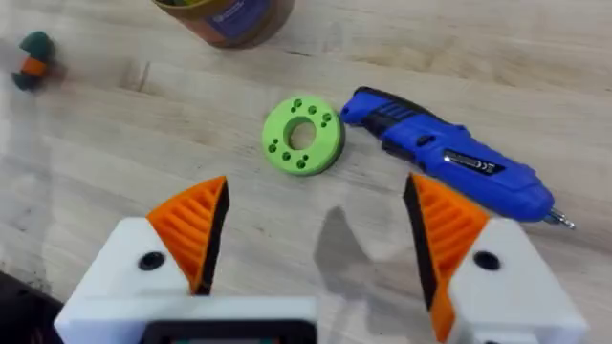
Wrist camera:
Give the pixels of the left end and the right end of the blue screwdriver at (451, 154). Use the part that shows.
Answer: (352, 93) and (573, 230)
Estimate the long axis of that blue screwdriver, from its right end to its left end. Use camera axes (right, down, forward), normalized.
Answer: [-0.74, -0.57, 0.36]
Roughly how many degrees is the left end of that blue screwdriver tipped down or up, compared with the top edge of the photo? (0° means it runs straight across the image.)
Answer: 32 deg up
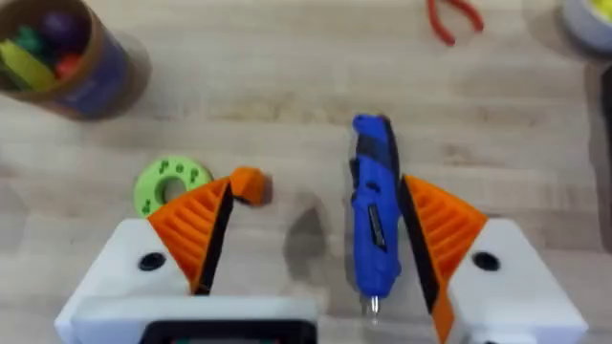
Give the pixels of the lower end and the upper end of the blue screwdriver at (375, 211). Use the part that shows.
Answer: (375, 315) and (376, 114)
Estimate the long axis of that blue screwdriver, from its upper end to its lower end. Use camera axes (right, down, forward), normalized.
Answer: [-0.07, 0.96, -0.29]
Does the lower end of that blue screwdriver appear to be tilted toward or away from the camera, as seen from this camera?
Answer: Toward
